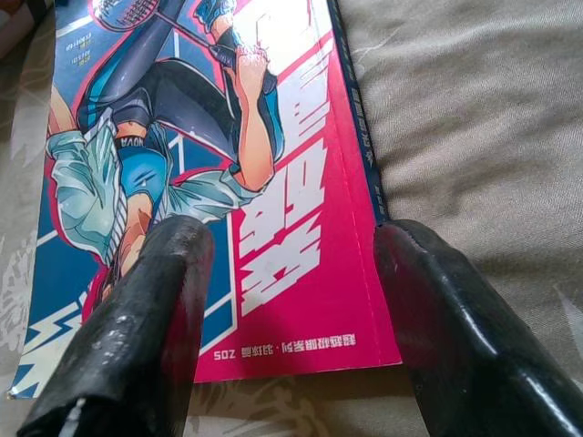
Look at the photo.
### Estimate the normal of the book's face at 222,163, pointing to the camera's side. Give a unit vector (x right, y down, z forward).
[-0.40, -0.25, -0.88]

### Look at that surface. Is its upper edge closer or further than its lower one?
Further.

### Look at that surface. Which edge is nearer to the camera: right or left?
Right.

